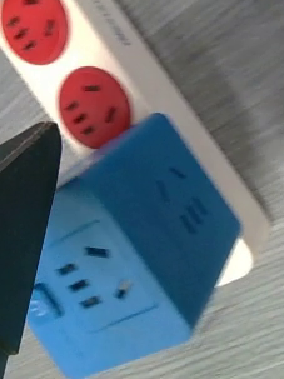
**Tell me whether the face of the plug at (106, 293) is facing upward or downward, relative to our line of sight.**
downward

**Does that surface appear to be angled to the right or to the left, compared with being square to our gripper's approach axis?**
to the left

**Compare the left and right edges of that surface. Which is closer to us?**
the right edge

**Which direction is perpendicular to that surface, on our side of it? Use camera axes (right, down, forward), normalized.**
[-0.42, 0.43, -0.80]

